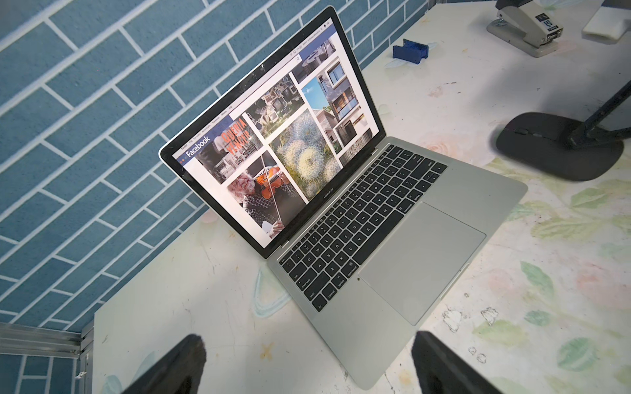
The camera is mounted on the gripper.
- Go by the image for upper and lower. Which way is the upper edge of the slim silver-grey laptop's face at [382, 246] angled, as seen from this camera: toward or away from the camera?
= Away.
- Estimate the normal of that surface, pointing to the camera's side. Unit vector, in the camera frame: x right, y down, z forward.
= x=-0.33, y=-0.57, z=-0.75
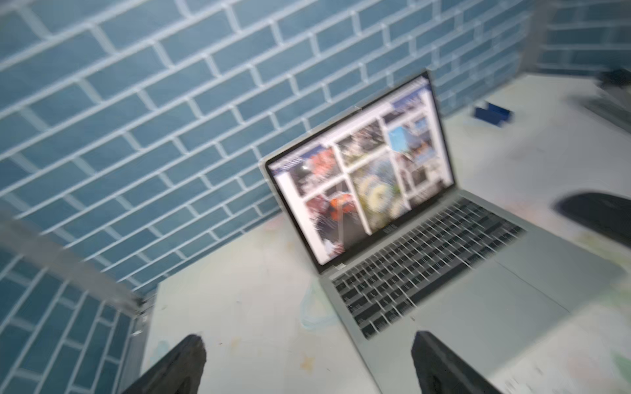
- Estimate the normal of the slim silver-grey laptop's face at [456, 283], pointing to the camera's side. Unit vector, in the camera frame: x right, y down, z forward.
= x=-0.31, y=-0.73, z=-0.60
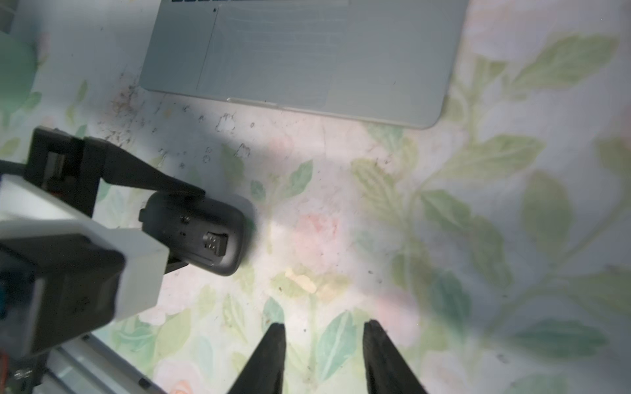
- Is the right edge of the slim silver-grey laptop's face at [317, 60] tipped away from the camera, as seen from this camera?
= No.
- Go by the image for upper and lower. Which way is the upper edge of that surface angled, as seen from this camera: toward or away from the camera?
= Away.
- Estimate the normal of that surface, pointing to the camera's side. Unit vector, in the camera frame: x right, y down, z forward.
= x=-0.31, y=-0.10, z=-0.95
